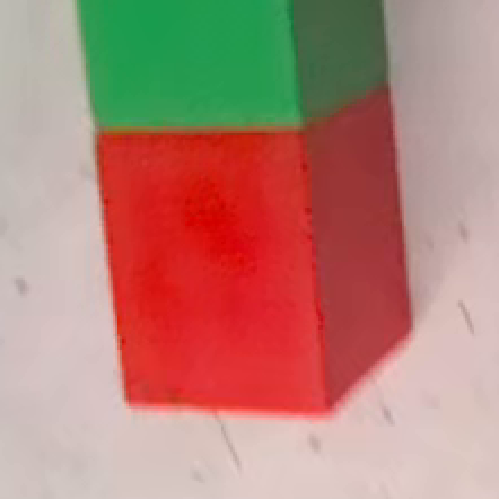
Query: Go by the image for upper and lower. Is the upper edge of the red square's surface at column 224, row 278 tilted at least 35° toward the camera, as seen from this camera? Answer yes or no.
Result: No
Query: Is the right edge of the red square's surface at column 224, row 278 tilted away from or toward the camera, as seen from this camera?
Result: Toward
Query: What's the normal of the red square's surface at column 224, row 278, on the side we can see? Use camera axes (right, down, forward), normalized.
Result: [-0.40, 0.27, -0.87]
